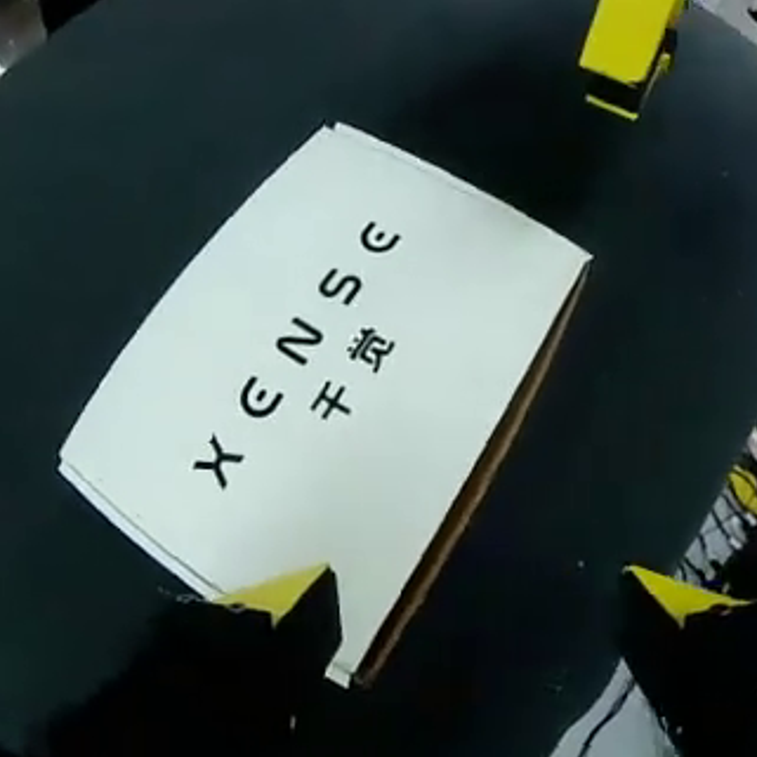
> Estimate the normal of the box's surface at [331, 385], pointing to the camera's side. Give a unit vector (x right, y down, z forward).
x=-0.01, y=-0.30, z=-0.95
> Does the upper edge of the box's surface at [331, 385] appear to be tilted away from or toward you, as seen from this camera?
Away.
